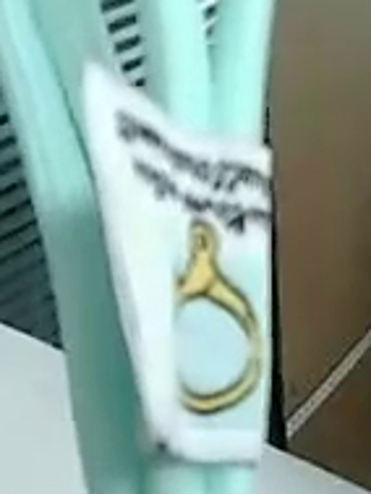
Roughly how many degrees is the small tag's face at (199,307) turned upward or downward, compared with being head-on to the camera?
3 degrees downward
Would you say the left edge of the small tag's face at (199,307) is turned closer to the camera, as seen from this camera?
yep
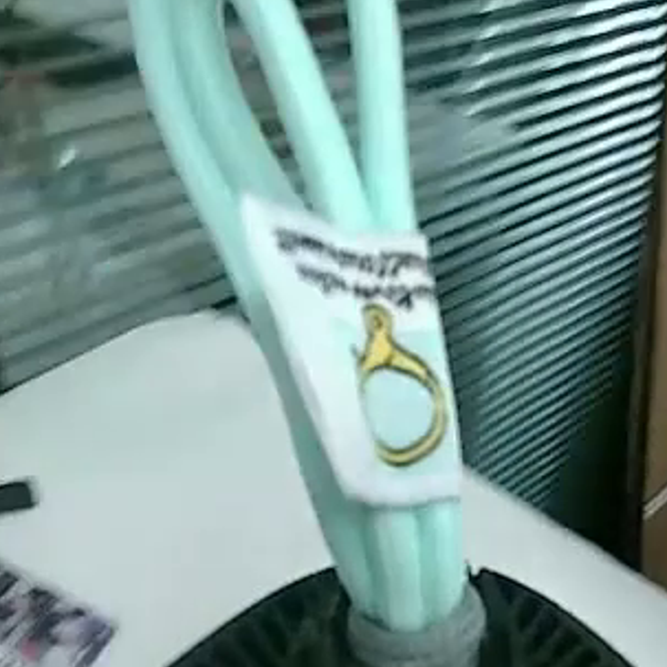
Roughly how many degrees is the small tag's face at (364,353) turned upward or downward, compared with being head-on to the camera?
6 degrees upward
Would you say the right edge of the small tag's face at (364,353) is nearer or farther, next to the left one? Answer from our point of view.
farther
